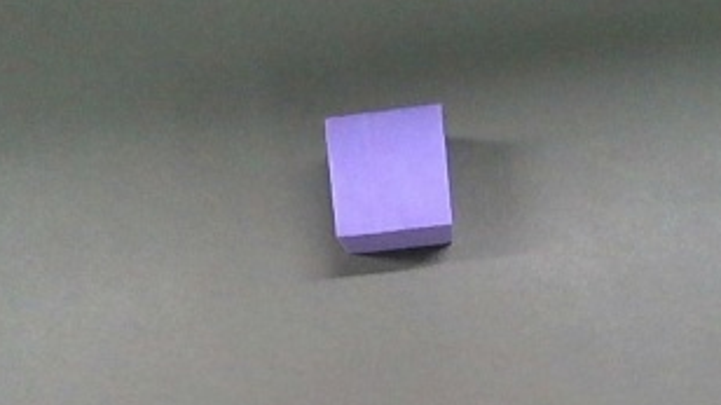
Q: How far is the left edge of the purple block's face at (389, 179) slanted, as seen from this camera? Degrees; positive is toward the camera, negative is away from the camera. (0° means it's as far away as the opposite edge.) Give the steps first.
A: Normal (right, down, forward): x=-0.11, y=-0.19, z=-0.97
Result: -5
